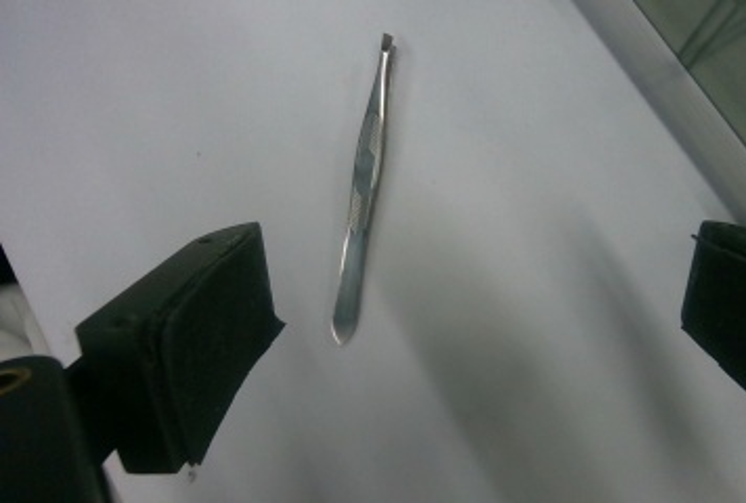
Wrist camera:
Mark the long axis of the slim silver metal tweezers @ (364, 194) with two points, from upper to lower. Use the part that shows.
(388, 34) and (341, 344)
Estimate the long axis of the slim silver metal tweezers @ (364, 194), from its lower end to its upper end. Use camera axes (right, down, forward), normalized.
[0.14, -0.99, 0.06]
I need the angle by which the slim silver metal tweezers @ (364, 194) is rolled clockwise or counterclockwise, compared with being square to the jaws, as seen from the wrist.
8° CW
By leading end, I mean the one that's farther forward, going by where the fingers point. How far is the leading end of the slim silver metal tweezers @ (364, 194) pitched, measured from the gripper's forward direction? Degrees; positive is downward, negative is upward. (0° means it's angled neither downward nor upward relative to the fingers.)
-67
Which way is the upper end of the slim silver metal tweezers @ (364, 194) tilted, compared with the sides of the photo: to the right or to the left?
right
